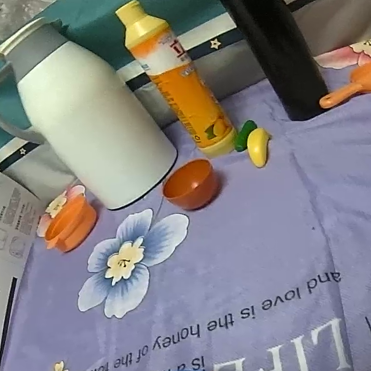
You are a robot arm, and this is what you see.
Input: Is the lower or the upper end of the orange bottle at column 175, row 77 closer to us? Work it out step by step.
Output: Ends: upper column 124, row 4; lower column 225, row 154
Axis, lower to upper (right, down, forward): (-0.53, -0.73, -0.42)
Result: the upper end
